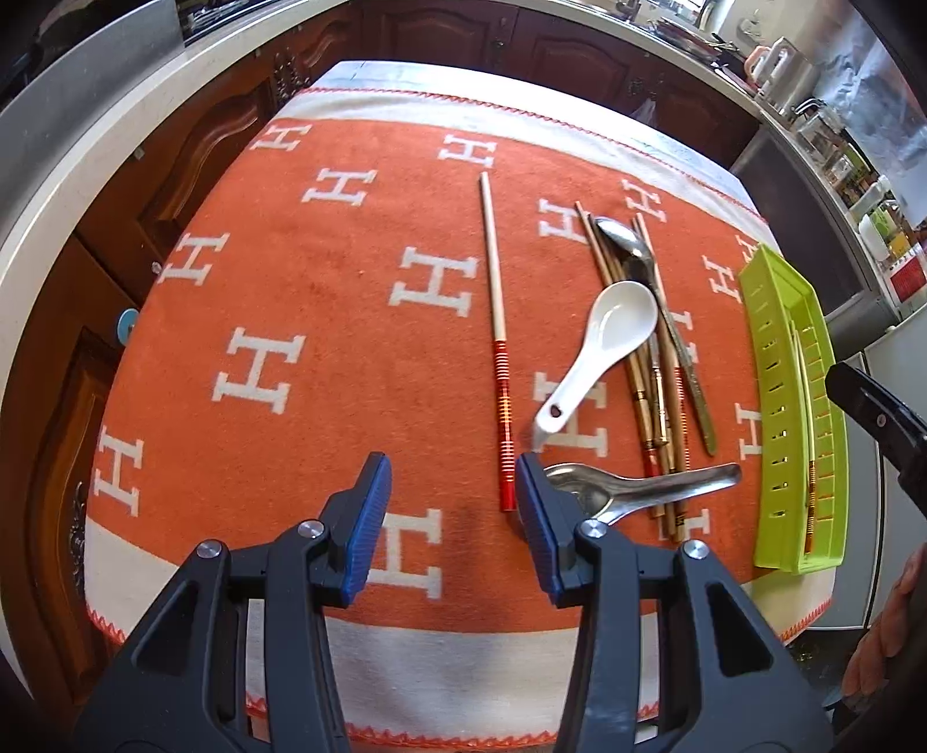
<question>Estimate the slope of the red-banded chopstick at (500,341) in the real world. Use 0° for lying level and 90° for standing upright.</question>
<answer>0 degrees</answer>
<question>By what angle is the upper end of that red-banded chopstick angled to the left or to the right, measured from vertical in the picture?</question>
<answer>left by 4 degrees</answer>
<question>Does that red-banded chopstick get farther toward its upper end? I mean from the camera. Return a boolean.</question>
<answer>true</answer>
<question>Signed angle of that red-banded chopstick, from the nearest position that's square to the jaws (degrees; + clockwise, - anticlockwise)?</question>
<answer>-1</answer>
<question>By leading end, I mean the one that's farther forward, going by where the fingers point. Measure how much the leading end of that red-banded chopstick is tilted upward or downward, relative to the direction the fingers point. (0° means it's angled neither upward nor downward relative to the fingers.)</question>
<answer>up by 52 degrees</answer>
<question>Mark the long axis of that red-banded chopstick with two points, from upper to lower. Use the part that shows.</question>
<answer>(483,171) and (508,511)</answer>
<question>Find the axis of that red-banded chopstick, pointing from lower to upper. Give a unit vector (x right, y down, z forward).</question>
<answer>x=-0.02, y=-0.94, z=0.35</answer>
